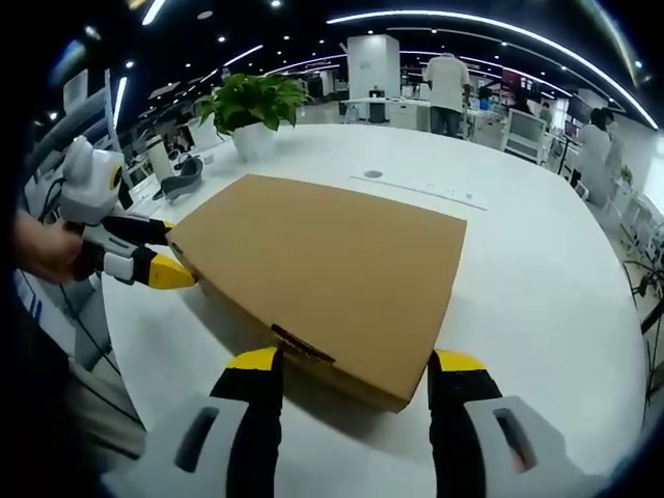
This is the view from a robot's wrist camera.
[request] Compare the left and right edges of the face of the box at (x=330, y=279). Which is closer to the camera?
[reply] right
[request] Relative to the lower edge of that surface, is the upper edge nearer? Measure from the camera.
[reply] no
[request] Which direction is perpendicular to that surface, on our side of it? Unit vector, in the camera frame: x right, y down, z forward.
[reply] x=-0.12, y=-0.71, z=-0.69
